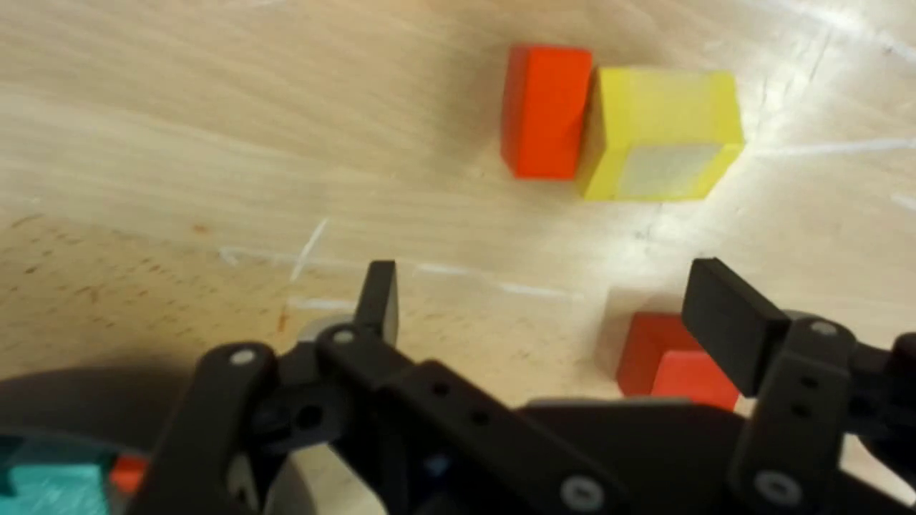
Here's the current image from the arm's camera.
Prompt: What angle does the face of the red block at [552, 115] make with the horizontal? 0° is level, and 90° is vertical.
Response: 2 degrees

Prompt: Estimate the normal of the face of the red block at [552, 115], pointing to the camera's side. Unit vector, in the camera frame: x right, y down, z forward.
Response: x=0.03, y=0.38, z=-0.93

